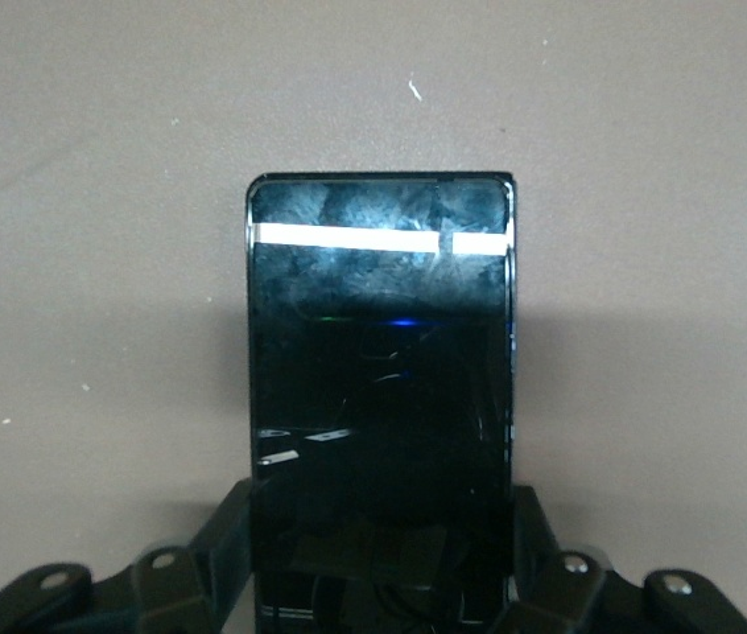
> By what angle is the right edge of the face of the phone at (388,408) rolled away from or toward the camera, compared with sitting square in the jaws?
1° toward
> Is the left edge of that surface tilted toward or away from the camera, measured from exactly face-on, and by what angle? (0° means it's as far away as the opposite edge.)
5° away
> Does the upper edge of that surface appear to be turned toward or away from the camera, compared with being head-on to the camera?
toward
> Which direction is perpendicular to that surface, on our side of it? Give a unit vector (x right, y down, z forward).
[-0.11, 0.07, -0.99]
